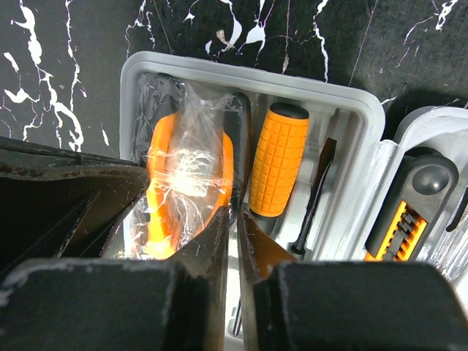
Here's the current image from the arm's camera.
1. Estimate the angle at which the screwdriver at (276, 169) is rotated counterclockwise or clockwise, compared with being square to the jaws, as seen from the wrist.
11° clockwise
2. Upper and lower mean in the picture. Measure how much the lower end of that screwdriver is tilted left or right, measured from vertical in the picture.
14° left
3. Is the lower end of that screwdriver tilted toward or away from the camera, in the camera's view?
away
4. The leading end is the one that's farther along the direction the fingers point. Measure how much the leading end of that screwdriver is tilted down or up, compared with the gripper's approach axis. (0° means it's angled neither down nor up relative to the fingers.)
65° up
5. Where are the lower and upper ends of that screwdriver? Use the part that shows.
(260, 232) and (292, 104)
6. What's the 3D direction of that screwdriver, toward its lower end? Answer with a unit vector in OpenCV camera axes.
x=-0.17, y=0.90, z=0.41
